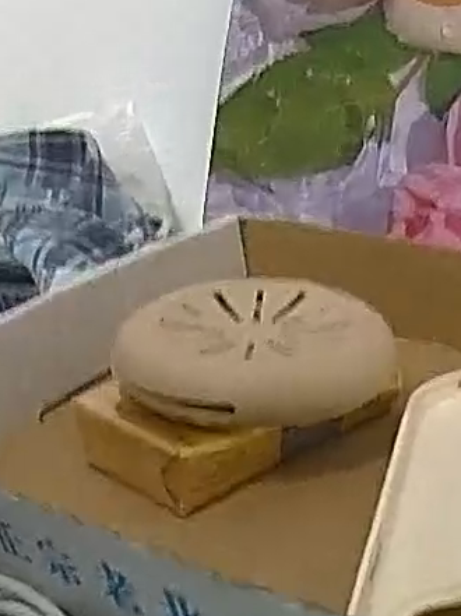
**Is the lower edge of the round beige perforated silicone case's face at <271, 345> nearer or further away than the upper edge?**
Nearer

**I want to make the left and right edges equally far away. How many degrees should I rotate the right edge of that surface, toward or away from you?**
Turn it away from me by 2 degrees

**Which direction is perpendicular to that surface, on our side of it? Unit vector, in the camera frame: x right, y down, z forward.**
x=-0.05, y=-0.91, z=-0.41

